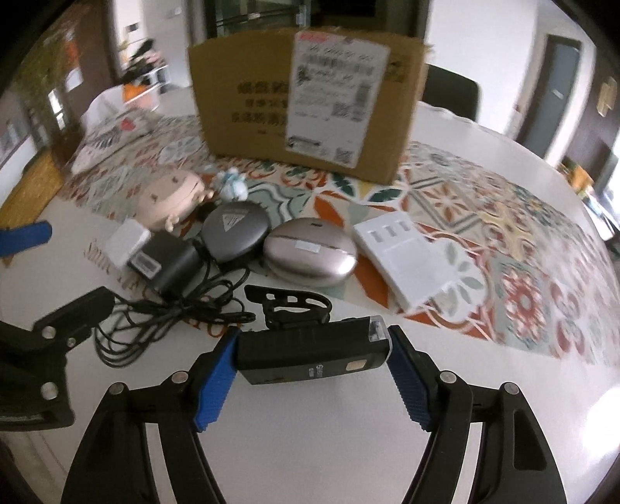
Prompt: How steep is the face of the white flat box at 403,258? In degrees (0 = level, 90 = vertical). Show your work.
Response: Normal (right, down, forward): [-0.01, -0.60, -0.80]
Up: [0.01, -0.60, -0.80]
Result: 1°.

